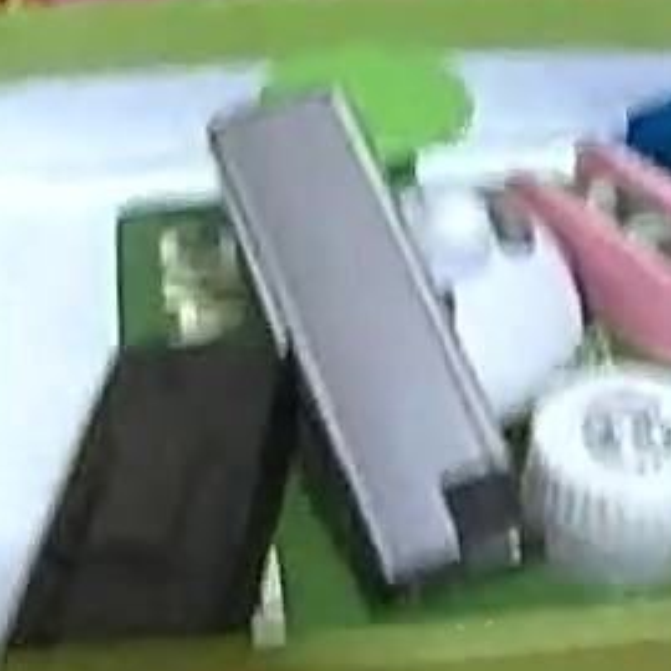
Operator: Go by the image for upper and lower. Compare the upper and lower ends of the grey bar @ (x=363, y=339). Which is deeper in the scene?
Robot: the upper end
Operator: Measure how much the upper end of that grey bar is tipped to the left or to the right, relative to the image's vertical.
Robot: to the left by 20°
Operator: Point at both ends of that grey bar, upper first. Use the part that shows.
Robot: (x=273, y=91) and (x=454, y=589)
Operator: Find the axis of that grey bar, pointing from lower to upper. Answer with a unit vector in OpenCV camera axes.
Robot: x=-0.30, y=-0.84, z=0.46
